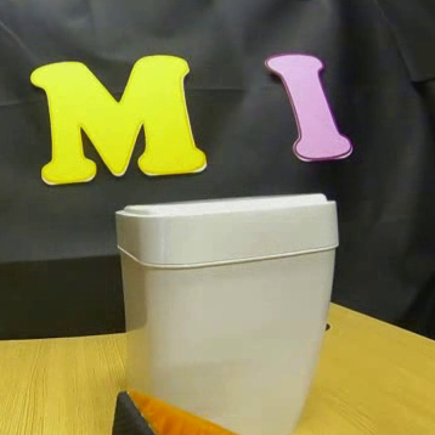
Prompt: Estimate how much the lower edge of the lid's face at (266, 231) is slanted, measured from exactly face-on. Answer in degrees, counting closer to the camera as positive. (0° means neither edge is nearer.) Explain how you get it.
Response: Normal (right, down, forward): (0.39, 0.04, -0.92)
Result: -6

